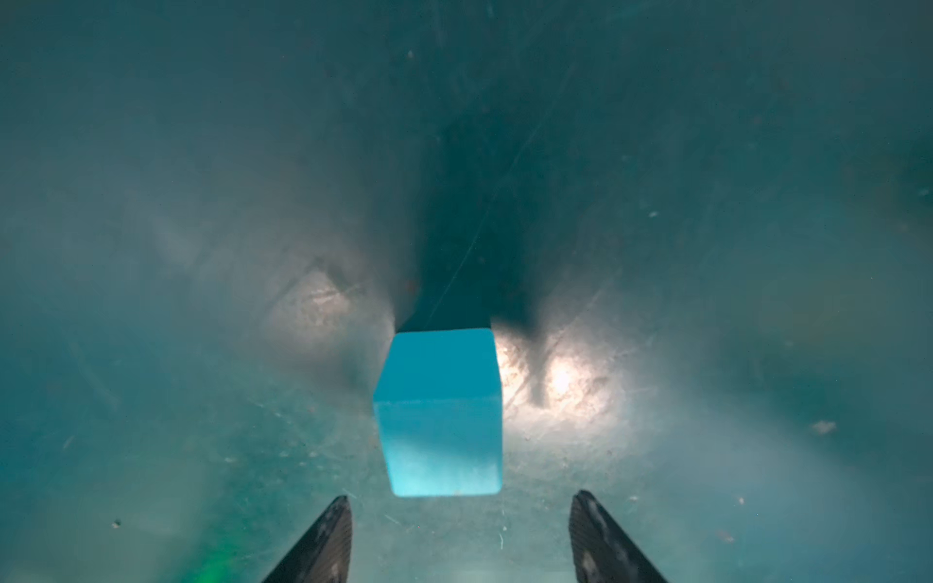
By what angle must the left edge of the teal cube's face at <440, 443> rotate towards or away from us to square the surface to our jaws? Turn it 1° towards us
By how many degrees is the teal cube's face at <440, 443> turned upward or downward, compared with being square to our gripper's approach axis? 3° upward
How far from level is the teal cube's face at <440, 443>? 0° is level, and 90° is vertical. 5°
